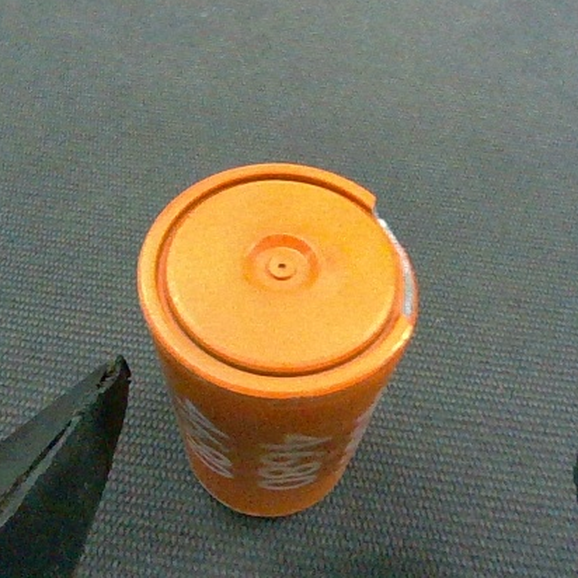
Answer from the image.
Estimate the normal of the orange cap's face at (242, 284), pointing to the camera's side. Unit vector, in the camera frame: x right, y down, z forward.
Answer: [0.07, -0.54, -0.84]
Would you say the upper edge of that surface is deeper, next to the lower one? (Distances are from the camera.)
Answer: yes
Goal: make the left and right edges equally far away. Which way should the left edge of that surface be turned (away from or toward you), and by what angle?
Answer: 0 deg
